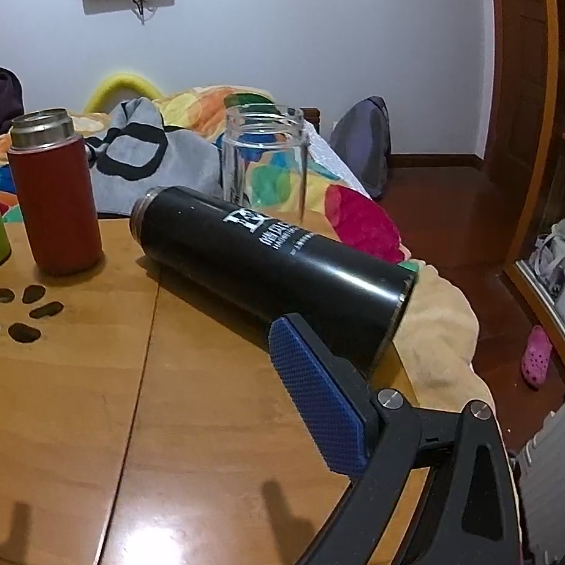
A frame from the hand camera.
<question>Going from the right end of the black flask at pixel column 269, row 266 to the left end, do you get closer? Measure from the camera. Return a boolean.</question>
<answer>False</answer>
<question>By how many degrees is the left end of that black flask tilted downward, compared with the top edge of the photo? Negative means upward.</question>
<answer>-25</answer>
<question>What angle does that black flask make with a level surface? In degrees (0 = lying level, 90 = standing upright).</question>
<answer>1°.</answer>
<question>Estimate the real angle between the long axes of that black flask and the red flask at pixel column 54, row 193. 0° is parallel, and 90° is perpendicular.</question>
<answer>89°.</answer>
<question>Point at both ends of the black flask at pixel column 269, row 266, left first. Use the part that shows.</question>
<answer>column 135, row 205 and column 398, row 327</answer>
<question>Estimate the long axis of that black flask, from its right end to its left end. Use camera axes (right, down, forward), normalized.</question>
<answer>[-0.83, -0.39, 0.40]</answer>
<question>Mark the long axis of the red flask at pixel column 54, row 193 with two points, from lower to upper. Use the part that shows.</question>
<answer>column 73, row 275 and column 36, row 111</answer>
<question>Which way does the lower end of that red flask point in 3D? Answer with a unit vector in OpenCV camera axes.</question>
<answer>[-0.07, 0.81, 0.58]</answer>
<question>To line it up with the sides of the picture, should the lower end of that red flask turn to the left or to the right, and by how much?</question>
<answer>Turn it left by 13°.</answer>
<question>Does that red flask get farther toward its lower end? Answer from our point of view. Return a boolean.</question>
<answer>True</answer>
